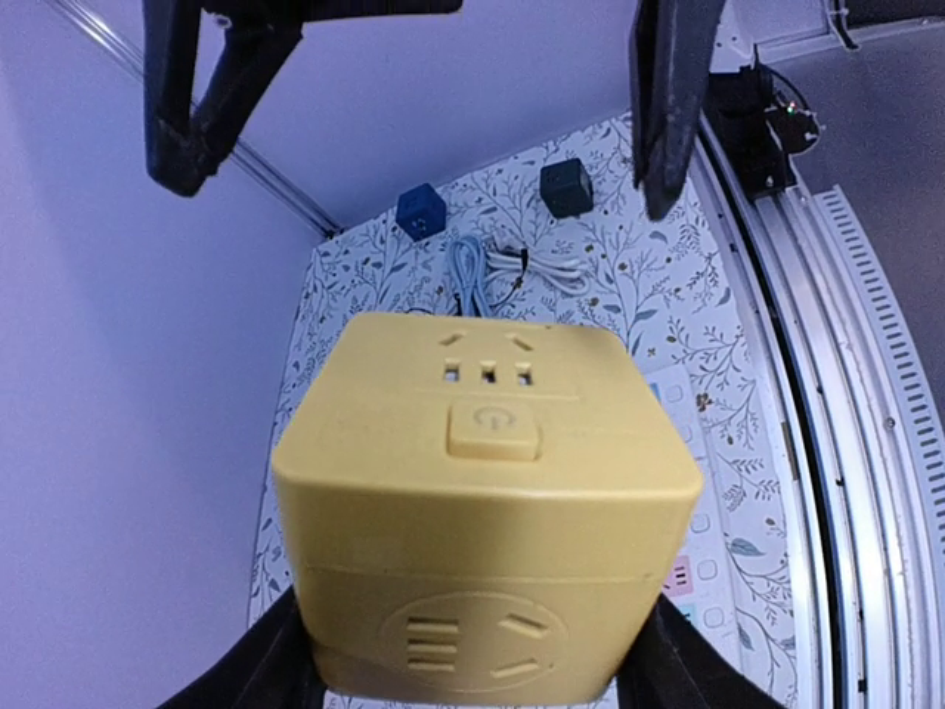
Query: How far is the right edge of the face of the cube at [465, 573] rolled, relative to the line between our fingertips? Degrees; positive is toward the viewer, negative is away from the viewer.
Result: 0
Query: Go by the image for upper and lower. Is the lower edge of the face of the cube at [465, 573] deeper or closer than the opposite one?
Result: deeper
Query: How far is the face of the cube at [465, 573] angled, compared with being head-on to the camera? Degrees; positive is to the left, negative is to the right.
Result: 1
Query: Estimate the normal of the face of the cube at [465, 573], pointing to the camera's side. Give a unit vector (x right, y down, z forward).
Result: (0.00, 0.40, -0.92)
